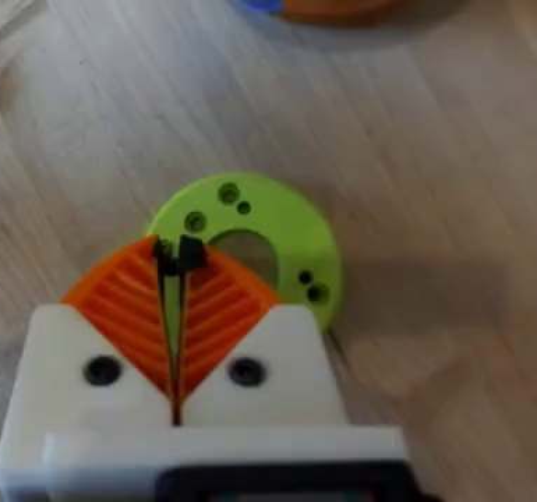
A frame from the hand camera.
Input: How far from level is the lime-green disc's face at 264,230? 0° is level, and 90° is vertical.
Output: 1°
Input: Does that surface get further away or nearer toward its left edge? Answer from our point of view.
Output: Nearer
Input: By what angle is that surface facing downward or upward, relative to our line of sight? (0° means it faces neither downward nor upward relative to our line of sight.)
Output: 7° upward
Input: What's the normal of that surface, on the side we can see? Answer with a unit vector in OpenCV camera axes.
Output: (0.15, -0.08, -0.99)
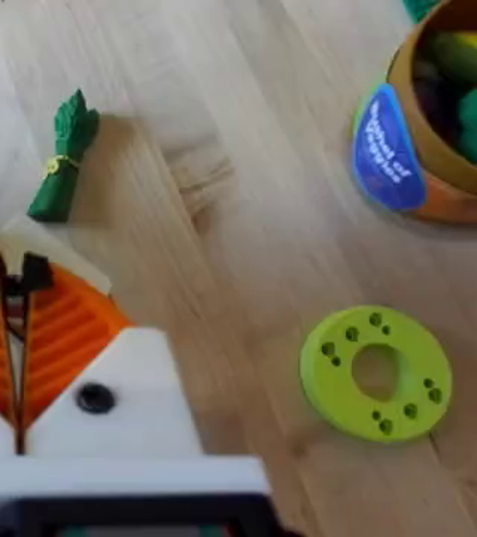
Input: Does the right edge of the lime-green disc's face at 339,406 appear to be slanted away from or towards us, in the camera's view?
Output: Away from us
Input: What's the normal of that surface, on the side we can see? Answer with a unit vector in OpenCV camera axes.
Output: (0.31, -0.27, -0.91)
